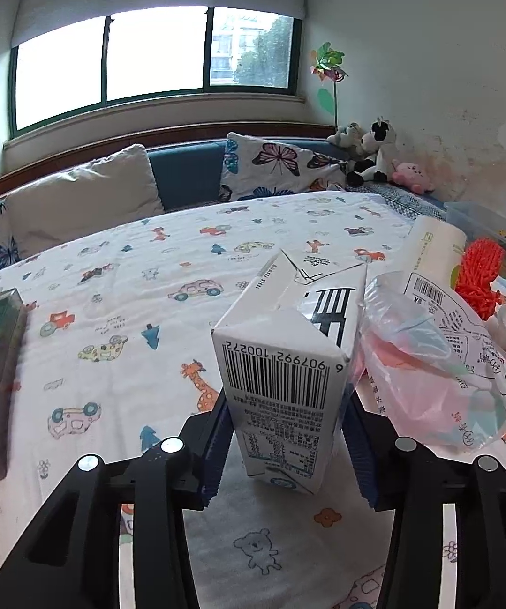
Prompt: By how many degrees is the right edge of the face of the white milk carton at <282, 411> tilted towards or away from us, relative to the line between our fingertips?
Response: towards us by 15°

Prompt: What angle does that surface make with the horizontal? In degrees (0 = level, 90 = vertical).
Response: 85°

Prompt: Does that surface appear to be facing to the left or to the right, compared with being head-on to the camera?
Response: to the left

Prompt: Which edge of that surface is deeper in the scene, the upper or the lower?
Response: the lower edge

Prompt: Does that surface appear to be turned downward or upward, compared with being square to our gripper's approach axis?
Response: downward

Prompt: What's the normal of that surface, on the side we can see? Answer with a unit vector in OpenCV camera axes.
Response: x=-0.33, y=0.51, z=-0.79

